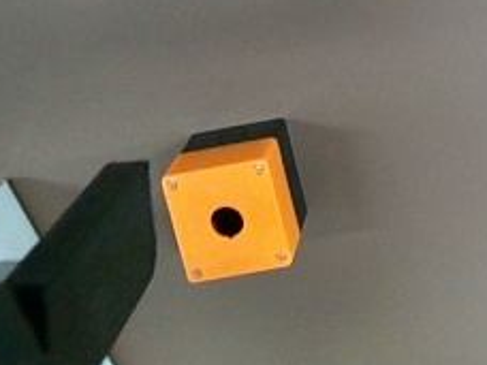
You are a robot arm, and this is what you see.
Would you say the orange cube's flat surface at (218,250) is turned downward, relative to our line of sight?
yes
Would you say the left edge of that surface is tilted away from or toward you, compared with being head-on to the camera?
away from me
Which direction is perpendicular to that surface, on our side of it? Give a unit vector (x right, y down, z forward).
x=-0.22, y=0.47, z=-0.86
